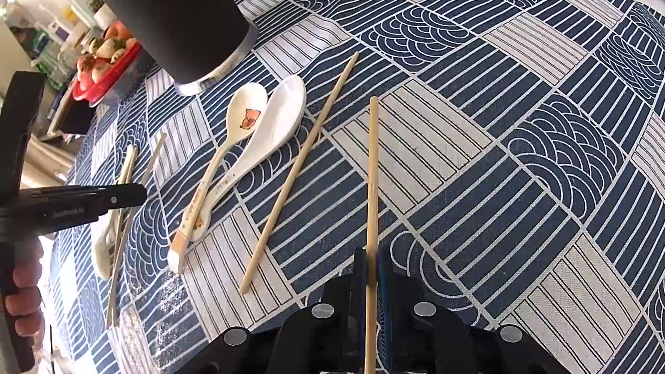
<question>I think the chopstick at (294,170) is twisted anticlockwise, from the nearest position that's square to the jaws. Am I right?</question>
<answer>No</answer>
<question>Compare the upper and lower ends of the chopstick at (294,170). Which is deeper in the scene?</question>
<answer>The upper end</answer>
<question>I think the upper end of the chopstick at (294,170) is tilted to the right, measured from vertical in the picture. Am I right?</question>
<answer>Yes</answer>
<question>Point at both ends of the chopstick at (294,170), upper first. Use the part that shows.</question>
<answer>(358,52) and (241,293)</answer>
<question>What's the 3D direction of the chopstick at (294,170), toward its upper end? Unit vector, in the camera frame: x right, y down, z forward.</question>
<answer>(0.39, -0.89, 0.25)</answer>
